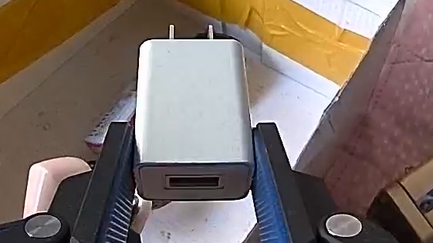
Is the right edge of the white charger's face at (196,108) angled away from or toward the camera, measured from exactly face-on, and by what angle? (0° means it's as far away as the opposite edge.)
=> 1° away from the camera.
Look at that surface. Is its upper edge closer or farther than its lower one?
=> Farther.
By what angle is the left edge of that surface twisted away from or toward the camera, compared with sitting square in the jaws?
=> 1° toward the camera.
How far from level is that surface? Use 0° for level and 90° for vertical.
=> 8°.
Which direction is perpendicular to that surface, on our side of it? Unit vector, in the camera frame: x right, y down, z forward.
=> (0.05, -0.56, -0.83)
